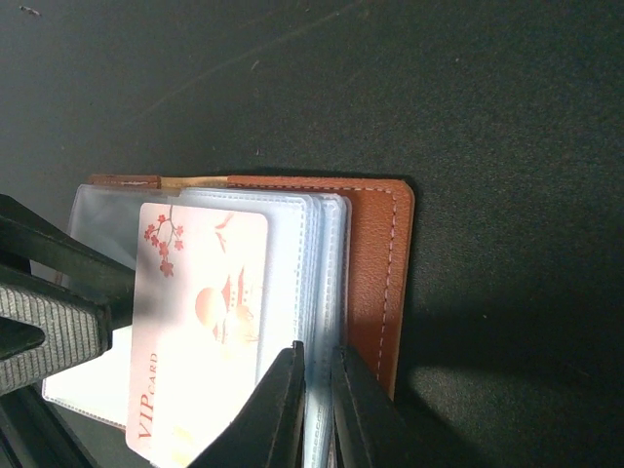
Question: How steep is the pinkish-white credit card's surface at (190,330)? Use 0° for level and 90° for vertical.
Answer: 5 degrees

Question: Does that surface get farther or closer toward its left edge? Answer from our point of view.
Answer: farther

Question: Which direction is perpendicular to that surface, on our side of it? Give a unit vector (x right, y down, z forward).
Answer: x=-0.51, y=-0.01, z=-0.86

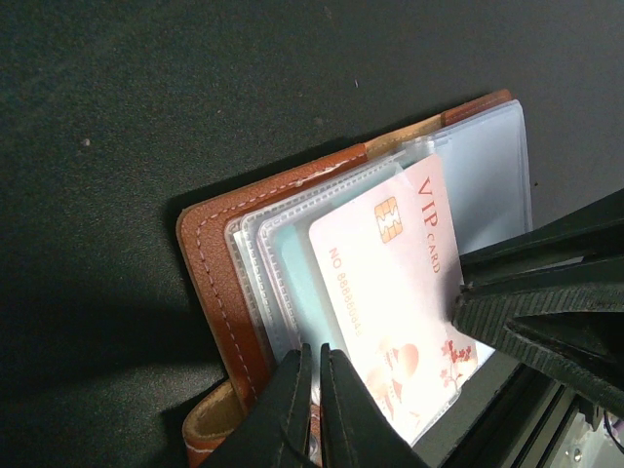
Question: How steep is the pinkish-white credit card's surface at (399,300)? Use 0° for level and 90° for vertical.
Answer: 5 degrees

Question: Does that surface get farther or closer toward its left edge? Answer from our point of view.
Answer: closer

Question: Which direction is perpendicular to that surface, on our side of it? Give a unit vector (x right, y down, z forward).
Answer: x=0.59, y=0.11, z=-0.80

